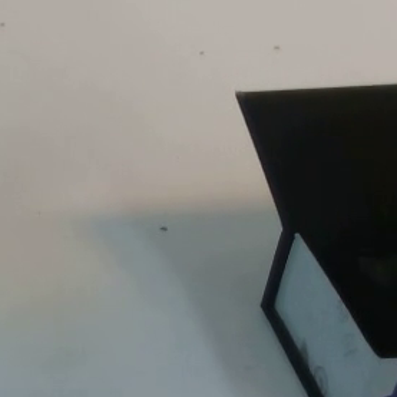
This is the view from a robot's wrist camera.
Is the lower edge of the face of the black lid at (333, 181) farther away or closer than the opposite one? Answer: closer
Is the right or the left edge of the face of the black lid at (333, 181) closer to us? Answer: left
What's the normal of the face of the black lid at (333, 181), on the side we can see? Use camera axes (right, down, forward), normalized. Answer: [0.19, -0.68, -0.71]
